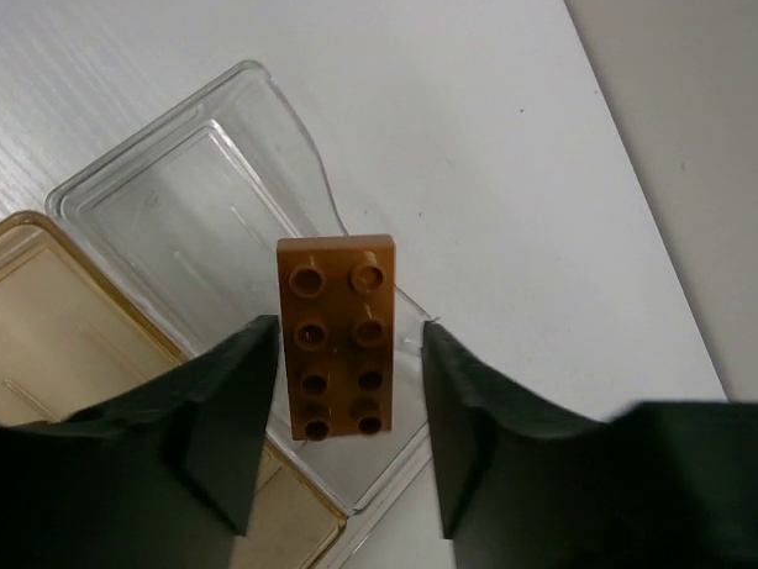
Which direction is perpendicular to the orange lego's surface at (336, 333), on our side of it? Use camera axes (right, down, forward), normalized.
(0.12, 0.37, -0.92)
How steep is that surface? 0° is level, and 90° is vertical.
29 deg.
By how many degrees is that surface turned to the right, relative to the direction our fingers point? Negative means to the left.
7
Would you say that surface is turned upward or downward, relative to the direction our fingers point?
Up.
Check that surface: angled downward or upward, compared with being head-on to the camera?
Down.
